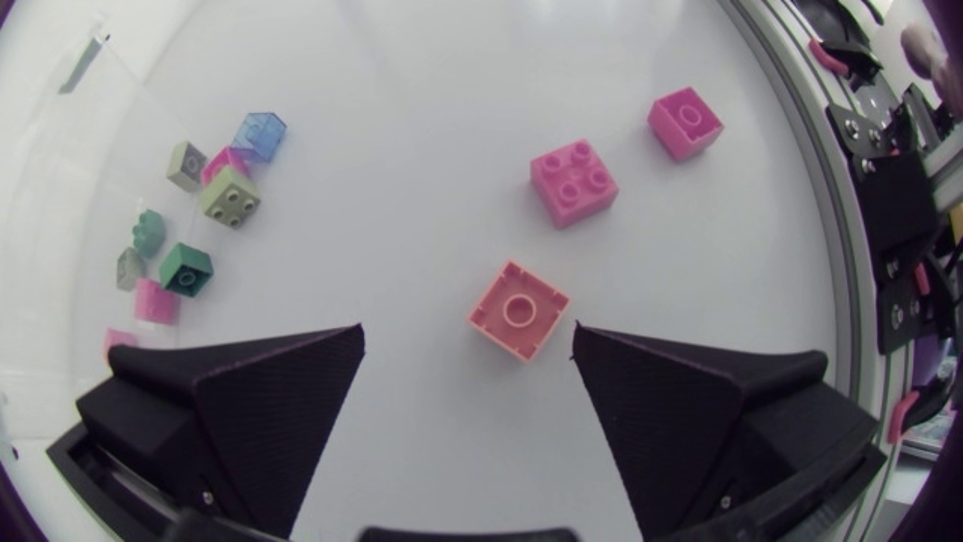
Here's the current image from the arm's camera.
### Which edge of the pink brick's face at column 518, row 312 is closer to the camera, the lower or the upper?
Lower

